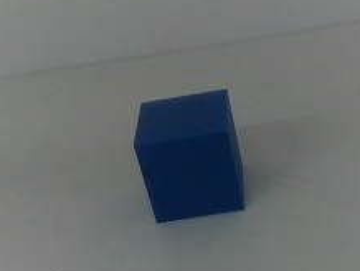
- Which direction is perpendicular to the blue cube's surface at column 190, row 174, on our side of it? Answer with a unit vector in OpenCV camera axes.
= (-0.02, 0.52, -0.86)
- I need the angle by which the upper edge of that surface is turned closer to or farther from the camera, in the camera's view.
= 34 degrees closer
